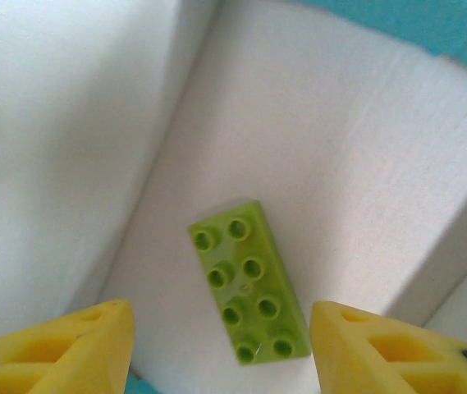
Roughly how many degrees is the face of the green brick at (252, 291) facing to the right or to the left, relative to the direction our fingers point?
23 degrees to the left

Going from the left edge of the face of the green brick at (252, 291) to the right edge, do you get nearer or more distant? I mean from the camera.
nearer

